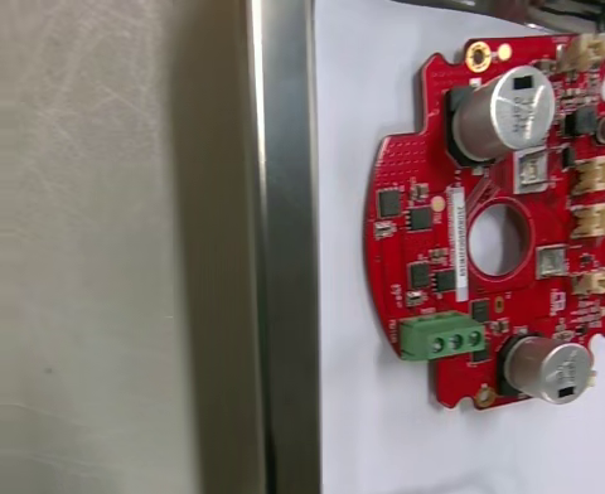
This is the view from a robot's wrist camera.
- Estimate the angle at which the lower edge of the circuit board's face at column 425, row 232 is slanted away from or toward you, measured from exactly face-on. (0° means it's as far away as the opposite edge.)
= Toward by 3 degrees
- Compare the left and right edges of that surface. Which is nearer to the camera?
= Left
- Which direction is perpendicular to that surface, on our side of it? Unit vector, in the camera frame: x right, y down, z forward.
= [0.25, -0.04, -0.97]
